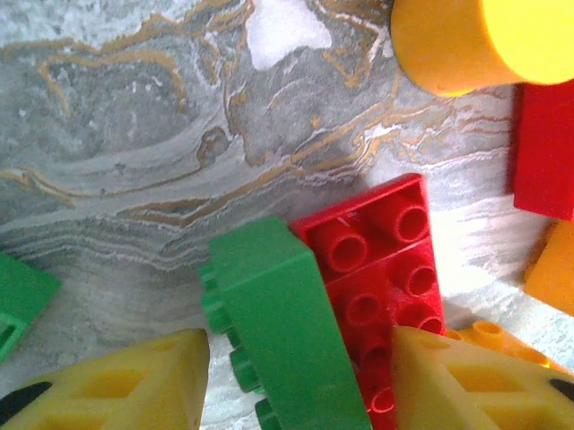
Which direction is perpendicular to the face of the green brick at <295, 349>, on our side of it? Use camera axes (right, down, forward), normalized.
[0.23, 0.24, -0.94]
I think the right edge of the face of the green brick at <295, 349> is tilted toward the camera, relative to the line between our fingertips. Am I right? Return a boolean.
False
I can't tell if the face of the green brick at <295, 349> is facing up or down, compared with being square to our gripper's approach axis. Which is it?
Up.
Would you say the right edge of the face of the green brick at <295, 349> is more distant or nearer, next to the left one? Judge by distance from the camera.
More distant.
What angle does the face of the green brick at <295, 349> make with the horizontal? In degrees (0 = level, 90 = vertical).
2 degrees.
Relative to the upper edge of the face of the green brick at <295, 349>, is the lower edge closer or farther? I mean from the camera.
Farther.
